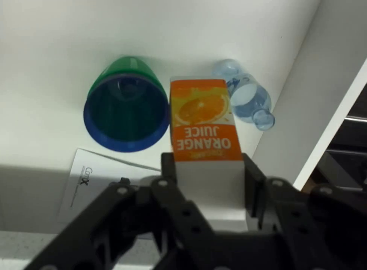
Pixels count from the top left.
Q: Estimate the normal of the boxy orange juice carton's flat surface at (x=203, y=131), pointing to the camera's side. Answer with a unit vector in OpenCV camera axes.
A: (0.04, -0.55, -0.83)
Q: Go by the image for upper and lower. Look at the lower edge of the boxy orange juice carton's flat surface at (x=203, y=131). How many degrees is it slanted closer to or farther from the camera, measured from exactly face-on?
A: closer by 35°
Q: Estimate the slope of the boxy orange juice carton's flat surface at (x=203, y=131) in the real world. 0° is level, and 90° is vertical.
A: 65°
